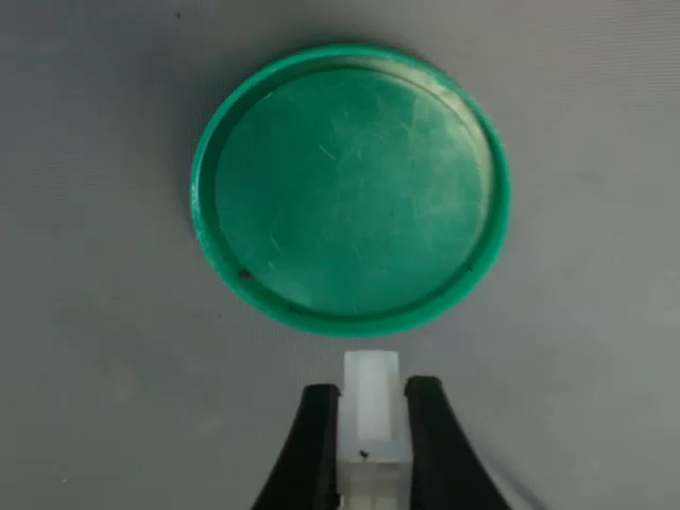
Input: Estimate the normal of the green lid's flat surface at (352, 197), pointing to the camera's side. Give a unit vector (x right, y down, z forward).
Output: [0.00, 0.50, -0.87]
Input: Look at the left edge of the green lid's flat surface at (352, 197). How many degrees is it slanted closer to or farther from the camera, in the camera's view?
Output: closer by 1 degree
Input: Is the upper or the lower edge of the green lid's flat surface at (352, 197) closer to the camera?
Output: upper
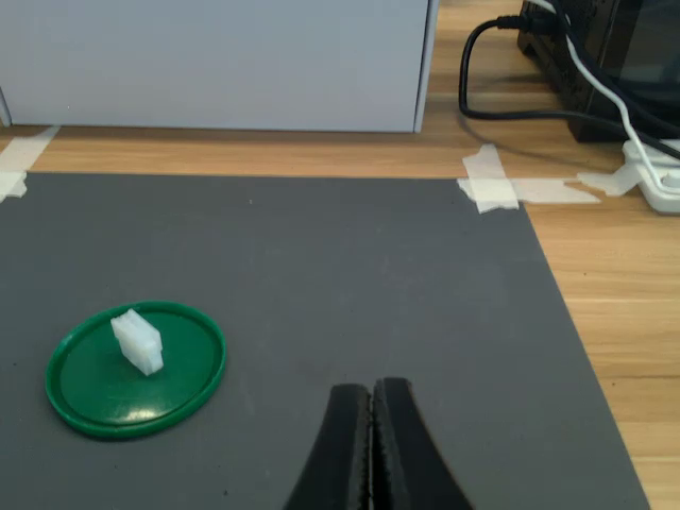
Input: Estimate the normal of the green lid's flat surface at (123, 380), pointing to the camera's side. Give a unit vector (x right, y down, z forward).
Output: [0.01, -0.78, -0.63]
